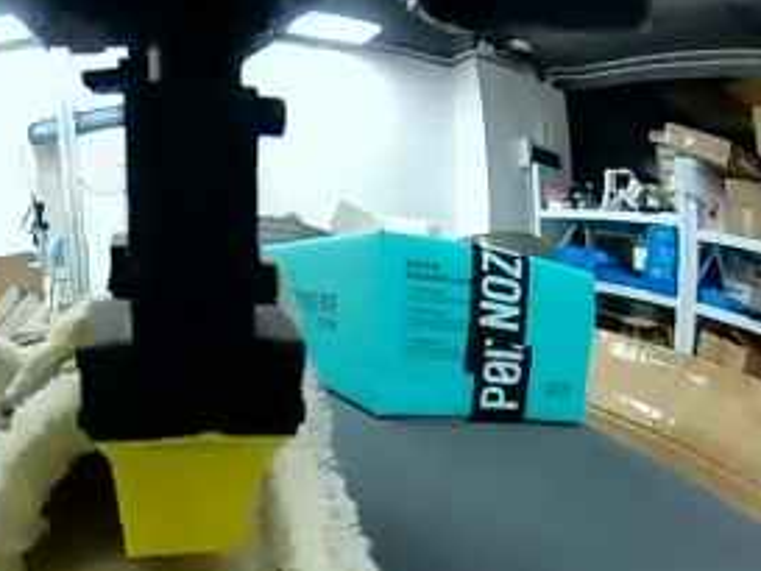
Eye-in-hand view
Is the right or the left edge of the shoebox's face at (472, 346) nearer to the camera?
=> The left edge.
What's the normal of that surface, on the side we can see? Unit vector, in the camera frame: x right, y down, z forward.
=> [0.44, 0.04, -0.90]
